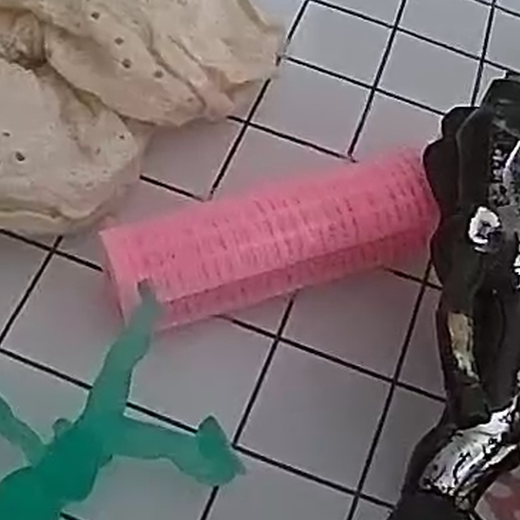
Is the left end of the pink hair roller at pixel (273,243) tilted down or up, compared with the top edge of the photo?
Down.

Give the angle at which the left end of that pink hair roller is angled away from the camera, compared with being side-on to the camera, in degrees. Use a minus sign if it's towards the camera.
-16

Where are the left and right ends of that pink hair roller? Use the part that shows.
(111,291) and (433,195)

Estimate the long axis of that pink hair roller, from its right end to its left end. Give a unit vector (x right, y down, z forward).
x=-0.93, y=0.28, z=-0.25

